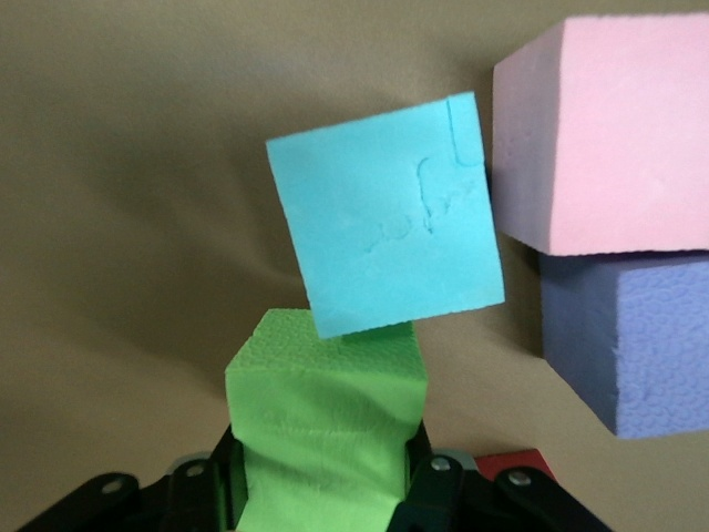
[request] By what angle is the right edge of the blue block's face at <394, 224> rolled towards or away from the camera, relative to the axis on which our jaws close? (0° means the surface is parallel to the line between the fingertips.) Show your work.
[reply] Normal (right, down, forward): x=0.09, y=0.24, z=-0.97
Line between the fingertips: x=1.00, y=-0.01, z=0.00
Result: 5° away
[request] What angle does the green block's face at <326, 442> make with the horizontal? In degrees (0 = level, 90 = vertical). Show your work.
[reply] Normal (right, down, forward): x=-0.04, y=0.26, z=-0.96
Up: x=-0.02, y=0.24, z=-0.97
Result: 2°
